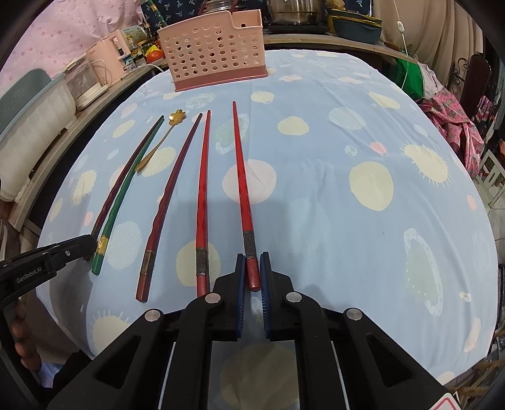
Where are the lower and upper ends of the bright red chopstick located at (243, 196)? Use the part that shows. (255, 291) and (234, 101)
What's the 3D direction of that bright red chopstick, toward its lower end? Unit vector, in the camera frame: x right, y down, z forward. x=0.11, y=0.81, z=-0.57
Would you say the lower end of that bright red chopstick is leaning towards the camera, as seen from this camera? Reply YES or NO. YES
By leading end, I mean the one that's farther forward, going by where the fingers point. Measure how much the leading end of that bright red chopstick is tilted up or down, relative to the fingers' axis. 42 degrees up
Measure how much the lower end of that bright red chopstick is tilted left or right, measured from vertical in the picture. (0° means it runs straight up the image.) 6 degrees right
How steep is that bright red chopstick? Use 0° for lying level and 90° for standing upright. 1 degree
